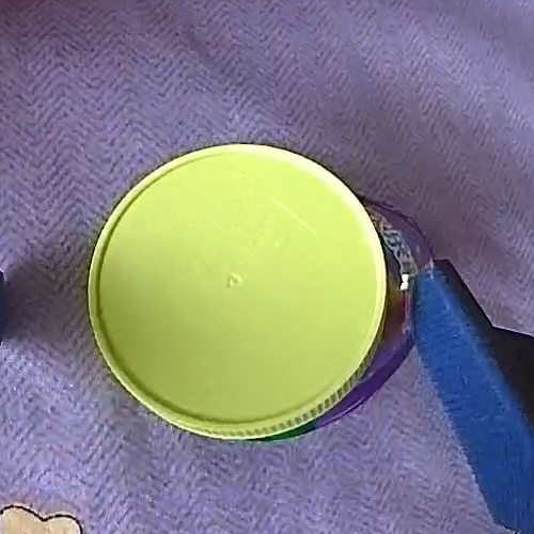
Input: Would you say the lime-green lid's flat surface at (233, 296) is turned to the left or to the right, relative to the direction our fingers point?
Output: left
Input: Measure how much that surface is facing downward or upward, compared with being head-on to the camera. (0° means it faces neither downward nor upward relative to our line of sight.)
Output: up by 12°
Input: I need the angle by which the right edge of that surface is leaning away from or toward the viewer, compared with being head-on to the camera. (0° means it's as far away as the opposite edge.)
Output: toward by 7°
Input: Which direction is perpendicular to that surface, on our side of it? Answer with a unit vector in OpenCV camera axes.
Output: x=-0.07, y=-0.25, z=-0.97
